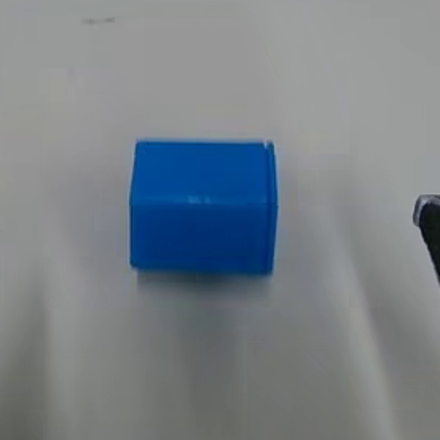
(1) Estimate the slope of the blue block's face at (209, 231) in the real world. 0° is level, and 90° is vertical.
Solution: 75 degrees.
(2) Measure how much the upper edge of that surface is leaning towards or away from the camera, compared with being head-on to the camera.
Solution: Towards the camera by 40 degrees.
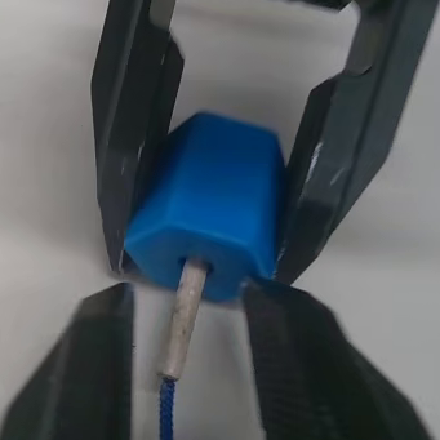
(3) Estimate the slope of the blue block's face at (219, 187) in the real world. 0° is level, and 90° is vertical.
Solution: 5 degrees.
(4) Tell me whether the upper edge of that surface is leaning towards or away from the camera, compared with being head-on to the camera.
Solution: Away from the camera.
